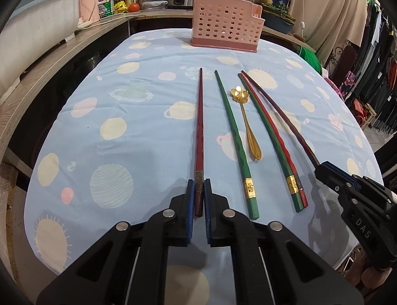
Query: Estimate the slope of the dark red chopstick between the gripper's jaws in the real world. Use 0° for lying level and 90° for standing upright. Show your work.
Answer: Ends: upper (200, 68); lower (198, 217)
Axis, lower to upper (right, down, forward): (0.01, -0.84, 0.55)
Up: (0.08, -0.52, -0.85)
Result: 2°.
